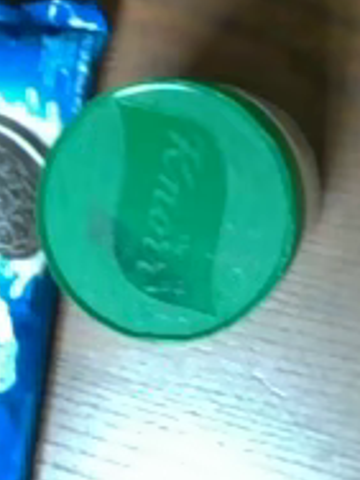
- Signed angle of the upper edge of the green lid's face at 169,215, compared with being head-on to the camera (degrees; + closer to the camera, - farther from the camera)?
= 7
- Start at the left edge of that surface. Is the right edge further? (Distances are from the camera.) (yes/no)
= no
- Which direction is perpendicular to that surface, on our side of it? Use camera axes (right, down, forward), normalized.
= (-0.22, 0.15, -0.96)
